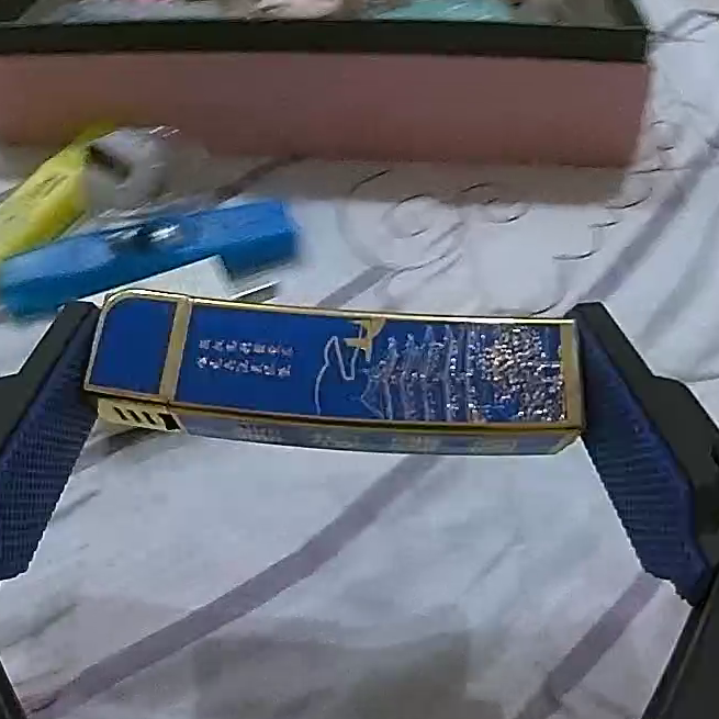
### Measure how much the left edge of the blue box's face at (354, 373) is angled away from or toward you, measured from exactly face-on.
Toward by 3 degrees.

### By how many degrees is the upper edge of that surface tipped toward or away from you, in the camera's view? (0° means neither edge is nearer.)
Away by 23 degrees.

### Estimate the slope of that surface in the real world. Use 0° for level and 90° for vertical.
11 degrees.

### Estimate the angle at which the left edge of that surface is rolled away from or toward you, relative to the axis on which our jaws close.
Toward by 1 degree.

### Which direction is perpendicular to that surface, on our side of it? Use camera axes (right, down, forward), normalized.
x=0.06, y=-0.40, z=-0.91

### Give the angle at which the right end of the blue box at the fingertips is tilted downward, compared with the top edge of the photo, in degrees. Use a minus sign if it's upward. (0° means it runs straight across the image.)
5

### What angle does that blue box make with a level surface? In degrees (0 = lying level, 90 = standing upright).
6 degrees.

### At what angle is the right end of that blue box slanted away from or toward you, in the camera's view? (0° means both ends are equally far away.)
0 degrees.

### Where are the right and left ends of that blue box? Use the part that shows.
(583, 390) and (89, 351)

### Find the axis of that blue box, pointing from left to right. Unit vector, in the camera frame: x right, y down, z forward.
x=1.00, y=0.08, z=0.03

